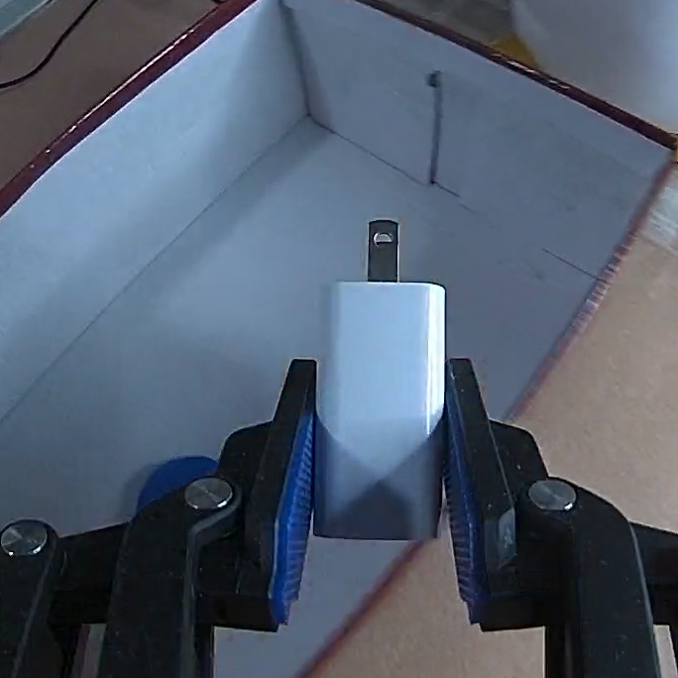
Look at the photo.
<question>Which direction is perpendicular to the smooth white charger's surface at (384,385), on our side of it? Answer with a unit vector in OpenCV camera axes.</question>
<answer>[-0.05, -0.21, -0.98]</answer>
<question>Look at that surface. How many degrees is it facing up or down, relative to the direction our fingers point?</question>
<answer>Up by 38 degrees</answer>
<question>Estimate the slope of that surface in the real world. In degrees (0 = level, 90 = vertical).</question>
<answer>11 degrees</answer>
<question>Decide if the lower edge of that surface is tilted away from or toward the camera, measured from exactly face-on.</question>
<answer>Toward</answer>
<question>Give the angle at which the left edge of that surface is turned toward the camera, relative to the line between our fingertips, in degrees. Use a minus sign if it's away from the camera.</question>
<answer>1</answer>
